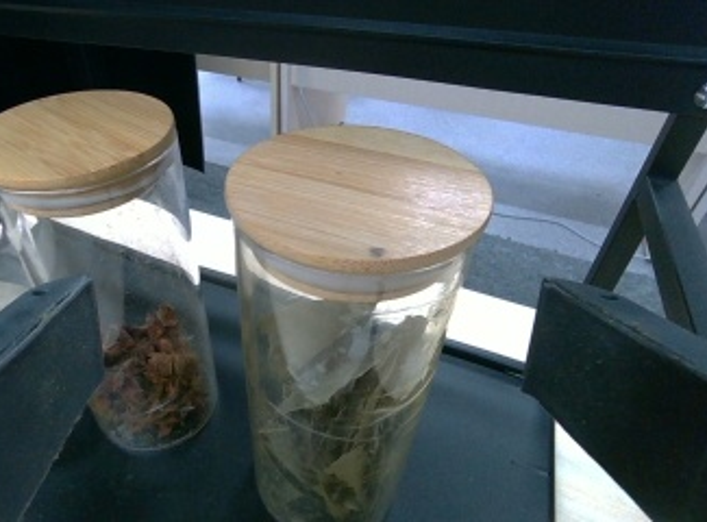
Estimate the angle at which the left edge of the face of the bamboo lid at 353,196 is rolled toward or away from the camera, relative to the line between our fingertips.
away by 2°
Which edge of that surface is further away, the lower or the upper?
upper
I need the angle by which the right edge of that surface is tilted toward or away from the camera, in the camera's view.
away by 8°
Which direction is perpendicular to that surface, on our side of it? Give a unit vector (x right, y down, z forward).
x=0.09, y=-0.76, z=-0.64
